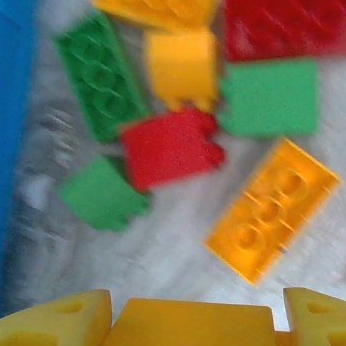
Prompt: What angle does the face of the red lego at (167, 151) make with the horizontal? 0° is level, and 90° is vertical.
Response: 0°.

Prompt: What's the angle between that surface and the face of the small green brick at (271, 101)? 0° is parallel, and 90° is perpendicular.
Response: 1°.

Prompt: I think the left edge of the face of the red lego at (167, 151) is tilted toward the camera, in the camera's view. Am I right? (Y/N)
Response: N

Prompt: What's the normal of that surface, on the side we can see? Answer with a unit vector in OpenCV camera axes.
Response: (-0.28, 0.01, -0.96)

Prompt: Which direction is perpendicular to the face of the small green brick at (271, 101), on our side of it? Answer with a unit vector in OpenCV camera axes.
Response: (-0.28, 0.02, -0.96)

